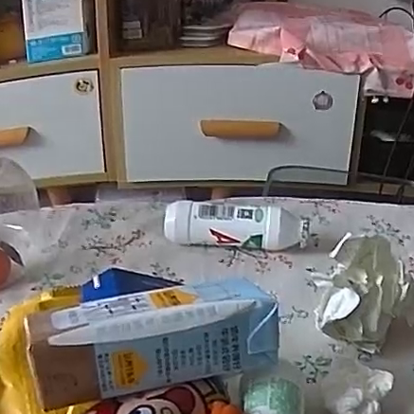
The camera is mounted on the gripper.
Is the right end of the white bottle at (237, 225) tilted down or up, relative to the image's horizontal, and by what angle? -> 3° down
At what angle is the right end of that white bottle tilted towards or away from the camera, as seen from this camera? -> 1° towards
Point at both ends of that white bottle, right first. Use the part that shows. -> (310, 230) and (164, 222)
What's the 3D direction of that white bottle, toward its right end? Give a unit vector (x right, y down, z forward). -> x=1.00, y=0.05, z=-0.07
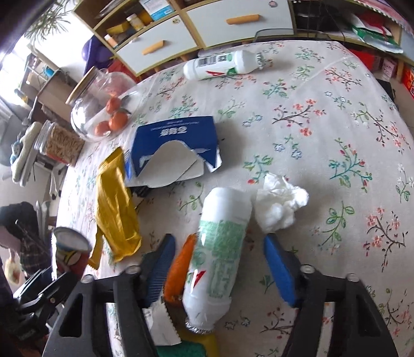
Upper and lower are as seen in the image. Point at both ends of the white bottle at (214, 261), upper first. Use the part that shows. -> (227, 187) and (200, 333)
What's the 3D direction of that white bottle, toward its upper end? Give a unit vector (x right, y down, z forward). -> x=0.20, y=-0.93, z=0.30
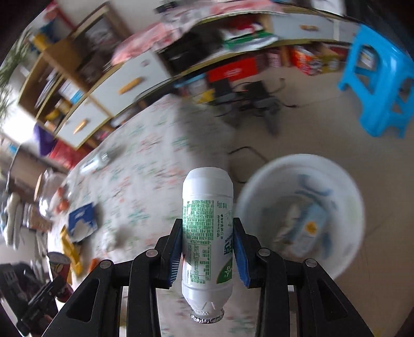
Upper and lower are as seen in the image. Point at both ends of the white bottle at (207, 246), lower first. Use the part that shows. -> (208, 323) and (207, 167)
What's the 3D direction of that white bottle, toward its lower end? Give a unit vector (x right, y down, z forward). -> x=0.01, y=0.93, z=-0.37
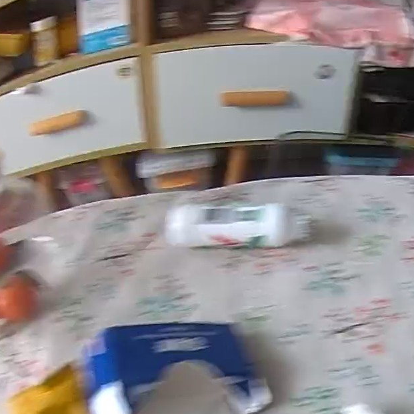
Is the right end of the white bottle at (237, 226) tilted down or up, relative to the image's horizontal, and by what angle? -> 2° down
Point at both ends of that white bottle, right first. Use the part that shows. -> (310, 230) and (164, 225)
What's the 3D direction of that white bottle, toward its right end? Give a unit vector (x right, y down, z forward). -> x=0.99, y=0.04, z=-0.16
